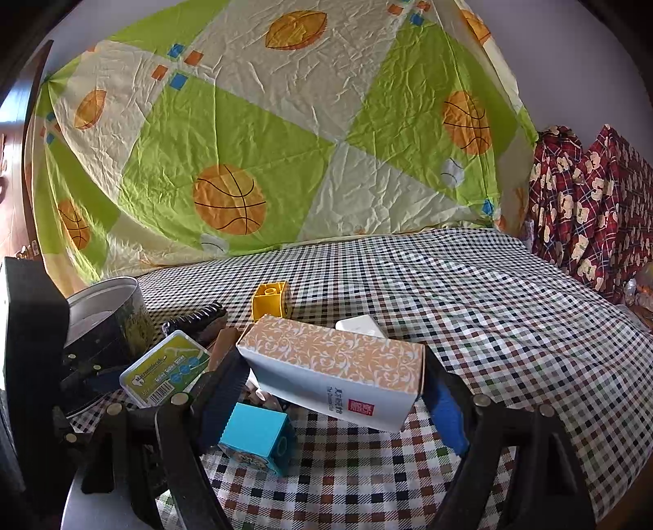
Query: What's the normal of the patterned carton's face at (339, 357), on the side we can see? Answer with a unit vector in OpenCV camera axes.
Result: (-0.06, -0.86, -0.51)
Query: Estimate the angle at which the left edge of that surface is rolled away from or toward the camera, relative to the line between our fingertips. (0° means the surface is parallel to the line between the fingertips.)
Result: 3 deg away from the camera
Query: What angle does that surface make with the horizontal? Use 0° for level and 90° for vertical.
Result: 10 deg
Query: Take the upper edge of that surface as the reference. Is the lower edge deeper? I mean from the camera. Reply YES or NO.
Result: NO
